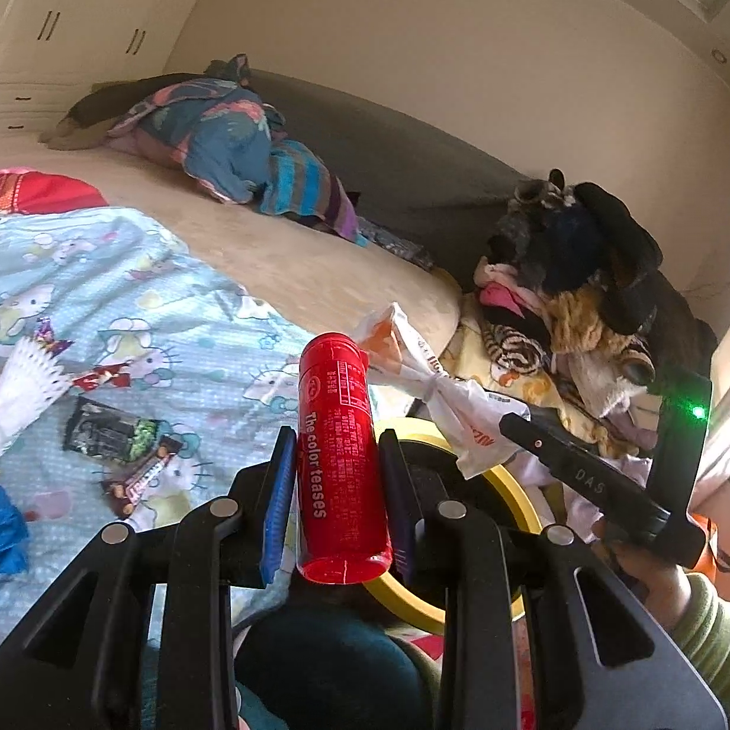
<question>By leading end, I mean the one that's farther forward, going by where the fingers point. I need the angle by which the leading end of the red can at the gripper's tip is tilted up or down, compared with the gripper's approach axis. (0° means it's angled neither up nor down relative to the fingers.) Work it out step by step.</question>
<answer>Ends: upper (327, 333); lower (351, 583)
Axis, lower to upper (right, down, forward): [-0.13, -0.73, 0.67]
Fingers: [-0.08, -0.30, 0.95]
Result: 29° up</answer>
